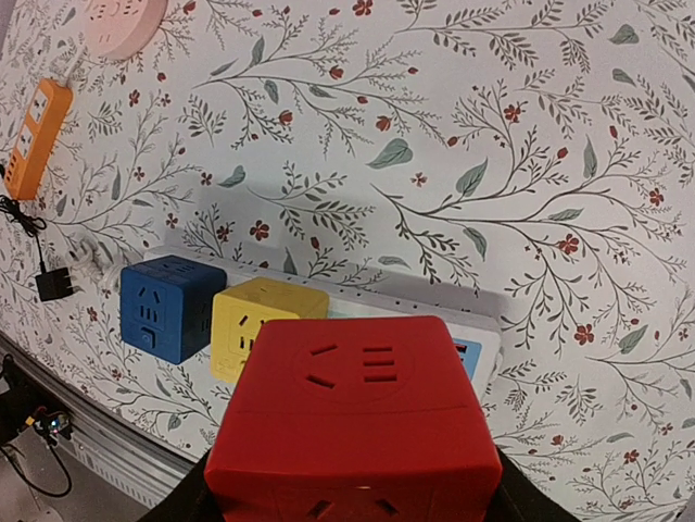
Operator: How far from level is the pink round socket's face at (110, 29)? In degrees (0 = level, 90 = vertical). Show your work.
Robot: Normal (right, down, forward): [-0.22, 0.19, -0.96]
Up: [-0.22, 0.17, -0.96]
Result: 1°
